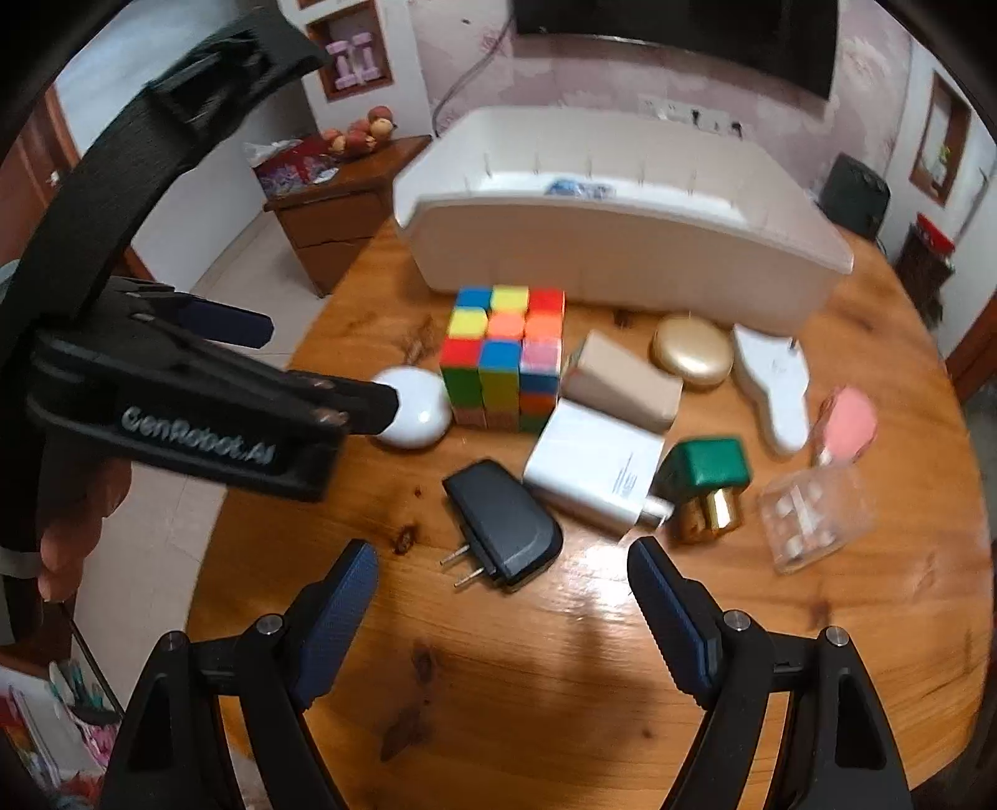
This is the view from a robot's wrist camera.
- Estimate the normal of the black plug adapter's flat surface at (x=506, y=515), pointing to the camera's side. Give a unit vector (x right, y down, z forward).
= x=-0.07, y=-0.54, z=-0.84
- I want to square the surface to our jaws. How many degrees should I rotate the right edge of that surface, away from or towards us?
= turn it away from us by 4 deg
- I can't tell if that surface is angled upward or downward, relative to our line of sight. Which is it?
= upward
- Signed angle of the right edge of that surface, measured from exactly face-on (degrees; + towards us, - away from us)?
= 3
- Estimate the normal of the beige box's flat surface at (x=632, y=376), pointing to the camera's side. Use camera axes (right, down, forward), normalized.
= x=0.16, y=-0.39, z=-0.91
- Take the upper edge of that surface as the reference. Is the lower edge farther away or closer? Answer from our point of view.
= closer
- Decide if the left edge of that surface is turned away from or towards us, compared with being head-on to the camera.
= towards us
